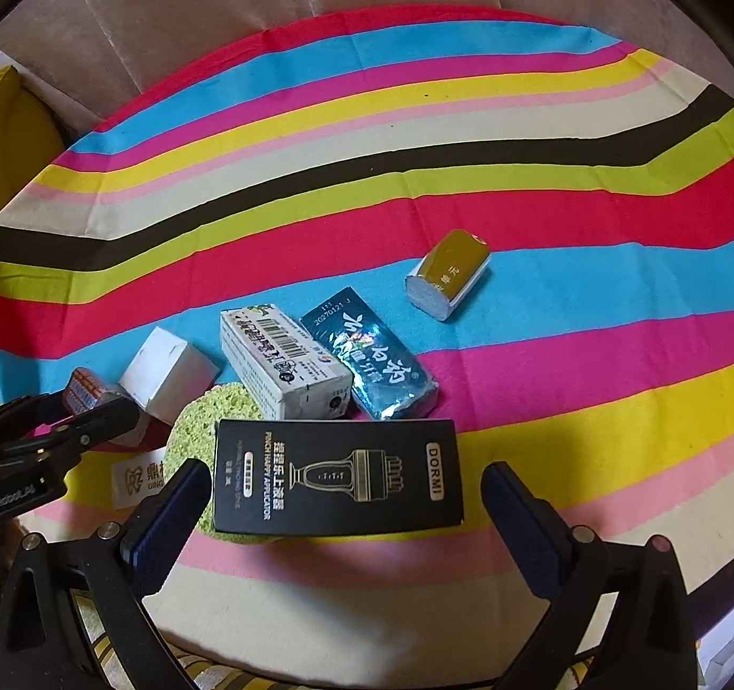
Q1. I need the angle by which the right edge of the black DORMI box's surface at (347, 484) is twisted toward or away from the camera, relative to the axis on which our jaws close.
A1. Away from the camera by 5°.

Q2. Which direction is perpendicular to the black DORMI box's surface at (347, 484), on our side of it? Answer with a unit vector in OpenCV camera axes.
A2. [0.15, -0.47, -0.87]

